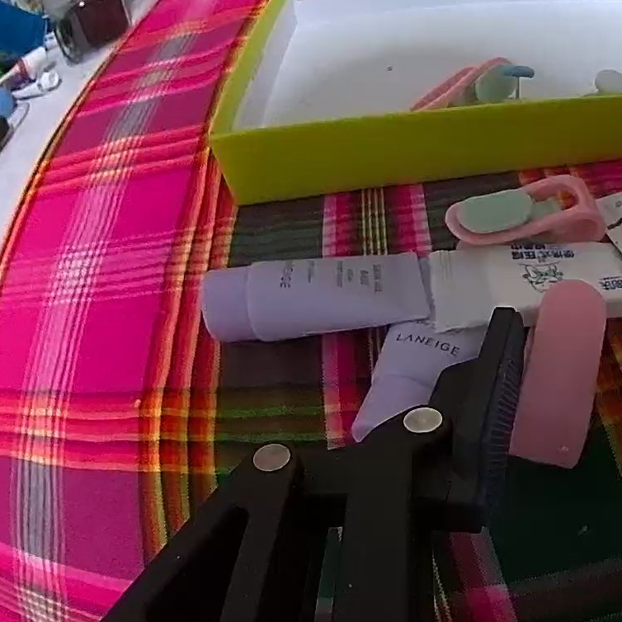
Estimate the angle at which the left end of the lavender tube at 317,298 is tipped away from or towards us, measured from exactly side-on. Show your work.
Ends: left 201,311; right 434,281
Axis, right to left (right, down, forward): [-0.98, 0.15, 0.11]
Result: 5° away from us
